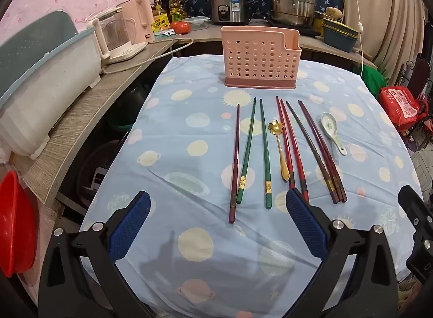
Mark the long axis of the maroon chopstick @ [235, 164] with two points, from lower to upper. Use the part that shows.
[231, 223] and [238, 104]
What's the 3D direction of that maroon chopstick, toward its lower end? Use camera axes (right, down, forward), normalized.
[-0.12, 0.81, -0.57]
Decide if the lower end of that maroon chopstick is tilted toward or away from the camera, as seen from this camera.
toward
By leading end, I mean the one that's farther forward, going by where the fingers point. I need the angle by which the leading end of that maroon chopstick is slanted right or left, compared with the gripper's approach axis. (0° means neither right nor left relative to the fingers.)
8° right
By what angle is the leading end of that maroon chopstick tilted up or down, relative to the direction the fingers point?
34° up
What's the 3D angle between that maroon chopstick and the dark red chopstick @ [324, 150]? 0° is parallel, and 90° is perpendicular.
6°
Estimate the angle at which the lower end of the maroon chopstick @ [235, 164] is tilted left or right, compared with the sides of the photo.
4° left
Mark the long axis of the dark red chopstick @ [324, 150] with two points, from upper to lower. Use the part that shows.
[298, 100] and [343, 202]
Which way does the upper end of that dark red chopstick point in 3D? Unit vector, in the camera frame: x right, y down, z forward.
[0.02, -0.81, 0.58]
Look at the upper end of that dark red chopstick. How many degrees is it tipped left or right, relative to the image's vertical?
24° left
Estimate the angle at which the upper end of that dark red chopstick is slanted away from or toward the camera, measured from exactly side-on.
34° away
